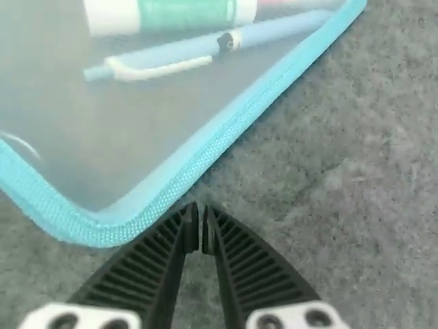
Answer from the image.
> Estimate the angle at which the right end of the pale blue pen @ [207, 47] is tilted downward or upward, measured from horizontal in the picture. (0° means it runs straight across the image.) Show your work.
Ends: right [333, 13]; left [86, 79]
Result: up by 15°
